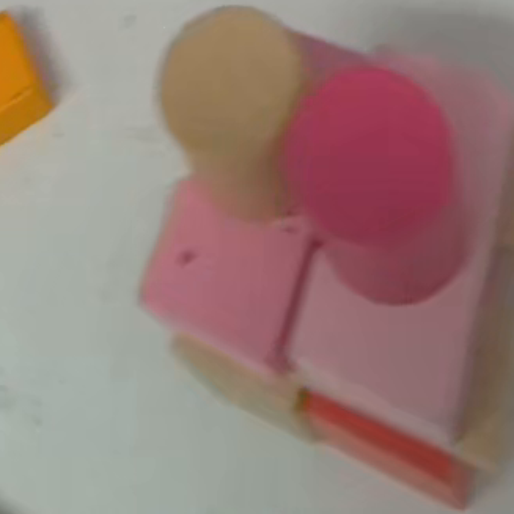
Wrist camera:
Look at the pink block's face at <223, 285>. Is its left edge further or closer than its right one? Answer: Further.
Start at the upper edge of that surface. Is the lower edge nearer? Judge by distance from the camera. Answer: Yes.
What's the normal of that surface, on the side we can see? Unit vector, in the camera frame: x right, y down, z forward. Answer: x=-0.21, y=-0.29, z=-0.94
